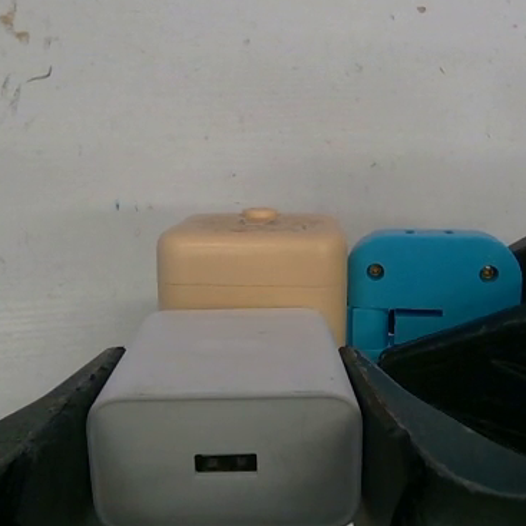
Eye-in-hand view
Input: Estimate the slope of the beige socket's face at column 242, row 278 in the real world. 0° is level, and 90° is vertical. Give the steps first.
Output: Normal (right, down, forward): [-0.07, 0.21, -0.97]
Up: [0.18, -0.22, -0.96]
Result: 29 deg
